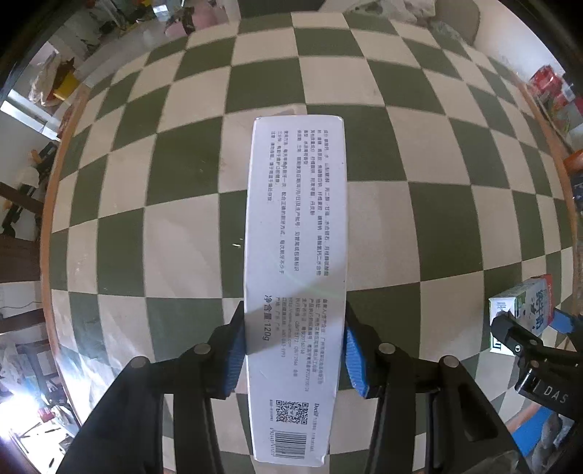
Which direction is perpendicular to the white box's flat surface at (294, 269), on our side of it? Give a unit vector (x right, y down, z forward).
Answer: [-0.10, -0.09, -0.99]
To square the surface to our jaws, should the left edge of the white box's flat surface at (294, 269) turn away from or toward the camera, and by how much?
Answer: Turn it 6° toward the camera
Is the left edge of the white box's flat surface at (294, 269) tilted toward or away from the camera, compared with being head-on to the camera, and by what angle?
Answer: 5° away
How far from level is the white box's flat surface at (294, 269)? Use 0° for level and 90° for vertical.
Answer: 4°
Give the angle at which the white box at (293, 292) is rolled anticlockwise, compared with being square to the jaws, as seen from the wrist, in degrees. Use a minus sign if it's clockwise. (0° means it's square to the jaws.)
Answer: -1
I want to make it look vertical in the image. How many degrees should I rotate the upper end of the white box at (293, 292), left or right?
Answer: Turn it 1° left
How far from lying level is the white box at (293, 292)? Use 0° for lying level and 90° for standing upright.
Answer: 3°
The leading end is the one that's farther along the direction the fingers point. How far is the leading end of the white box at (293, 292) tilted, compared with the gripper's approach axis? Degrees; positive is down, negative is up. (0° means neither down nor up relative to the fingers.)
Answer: -72
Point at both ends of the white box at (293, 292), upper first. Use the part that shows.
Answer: (296, 114) and (289, 466)
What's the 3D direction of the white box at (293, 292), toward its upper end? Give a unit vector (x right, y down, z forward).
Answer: [0.02, -1.00, 0.09]
